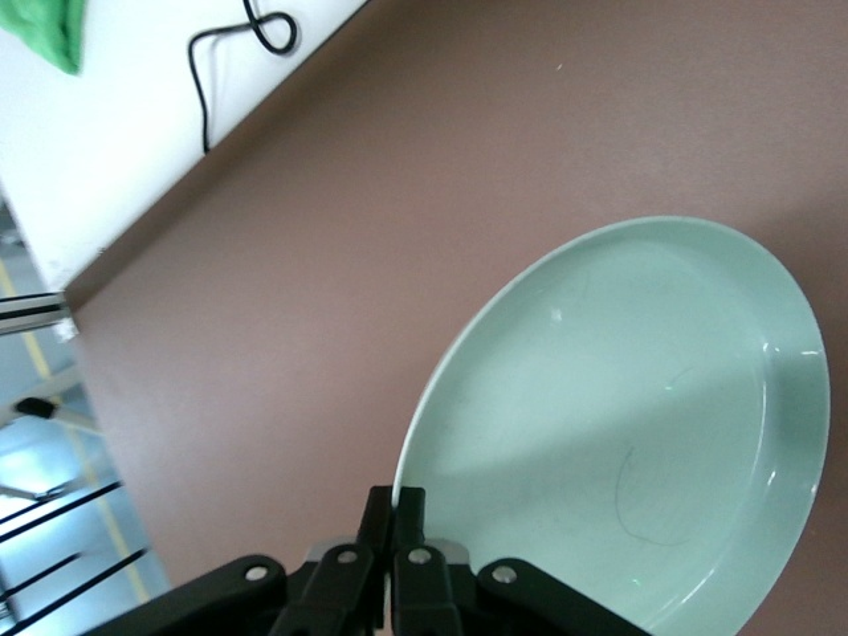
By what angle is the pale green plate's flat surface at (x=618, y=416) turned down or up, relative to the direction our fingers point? 11 degrees down
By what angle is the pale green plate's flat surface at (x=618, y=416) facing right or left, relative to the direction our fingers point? 20 degrees right
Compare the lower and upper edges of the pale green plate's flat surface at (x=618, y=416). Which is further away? lower
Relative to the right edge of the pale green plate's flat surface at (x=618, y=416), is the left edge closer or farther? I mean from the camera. closer
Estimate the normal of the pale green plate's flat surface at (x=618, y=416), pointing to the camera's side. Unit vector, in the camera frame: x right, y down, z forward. x=0.33, y=0.24, z=-0.91
